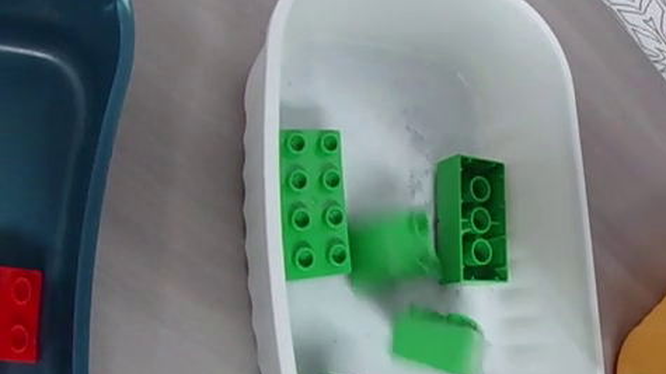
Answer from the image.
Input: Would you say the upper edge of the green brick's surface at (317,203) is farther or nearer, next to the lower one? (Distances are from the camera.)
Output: Farther
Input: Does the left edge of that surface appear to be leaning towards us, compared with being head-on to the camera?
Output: Yes
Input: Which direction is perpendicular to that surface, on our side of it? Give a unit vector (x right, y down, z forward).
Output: [0.34, -0.24, -0.91]
